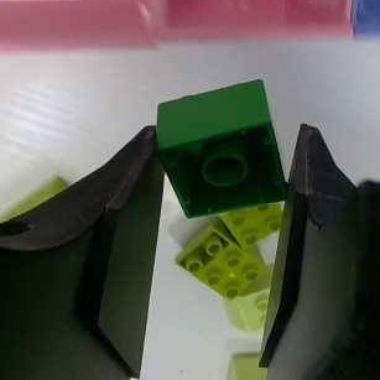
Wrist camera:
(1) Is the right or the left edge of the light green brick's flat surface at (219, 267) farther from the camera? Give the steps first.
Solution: Normal (right, down, forward): x=0.14, y=0.46, z=-0.88
Result: Right.
